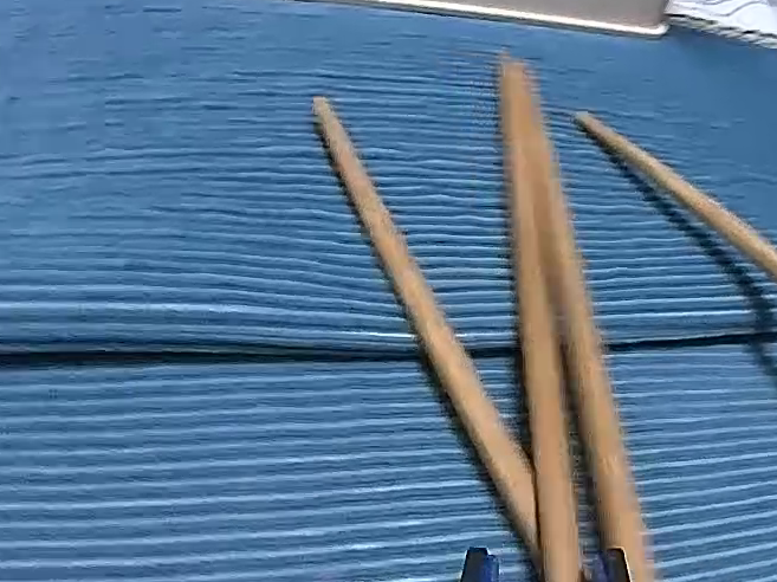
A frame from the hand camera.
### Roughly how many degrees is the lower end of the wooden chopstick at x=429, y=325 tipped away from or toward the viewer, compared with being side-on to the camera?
Toward by 32 deg.

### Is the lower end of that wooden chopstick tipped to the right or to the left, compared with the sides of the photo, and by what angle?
Right by 28 deg.

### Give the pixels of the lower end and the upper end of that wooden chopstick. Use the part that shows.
x=551, y=549 and x=314, y=98

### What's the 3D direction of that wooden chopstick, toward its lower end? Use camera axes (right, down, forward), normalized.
x=0.38, y=0.76, z=-0.53

